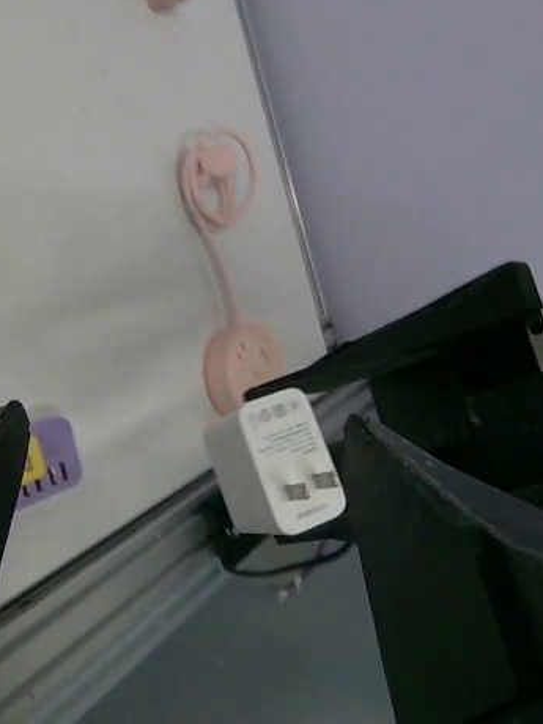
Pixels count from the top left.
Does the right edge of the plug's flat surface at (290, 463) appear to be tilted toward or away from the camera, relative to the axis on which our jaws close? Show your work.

Normal (right, down, forward): [0.37, -0.16, -0.91]
Line between the fingertips: [1.00, 0.01, 0.09]
Result: Away.

